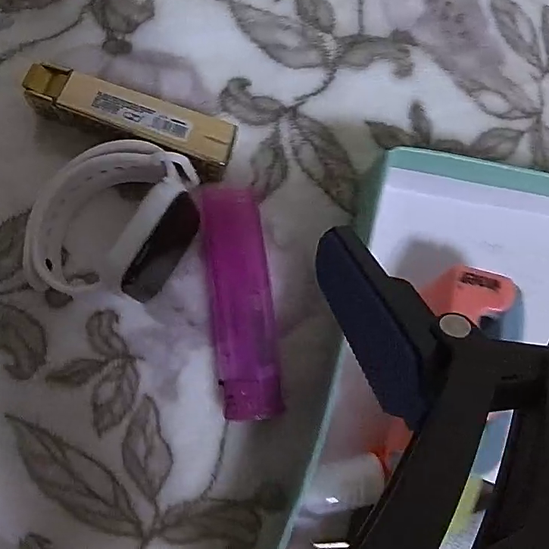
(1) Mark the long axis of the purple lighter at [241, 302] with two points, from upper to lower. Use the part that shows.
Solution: [225, 183] and [253, 420]
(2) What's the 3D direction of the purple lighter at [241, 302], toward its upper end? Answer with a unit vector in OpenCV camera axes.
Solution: x=-0.15, y=-0.98, z=0.10
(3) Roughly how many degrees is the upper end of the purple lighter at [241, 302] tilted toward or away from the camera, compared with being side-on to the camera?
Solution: 3° away from the camera
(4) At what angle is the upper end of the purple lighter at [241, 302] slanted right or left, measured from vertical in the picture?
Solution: 7° left
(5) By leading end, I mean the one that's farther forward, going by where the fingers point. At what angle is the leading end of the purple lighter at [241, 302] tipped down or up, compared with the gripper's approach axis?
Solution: 46° up
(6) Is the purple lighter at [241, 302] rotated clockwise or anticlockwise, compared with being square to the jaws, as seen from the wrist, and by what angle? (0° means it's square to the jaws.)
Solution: 6° anticlockwise
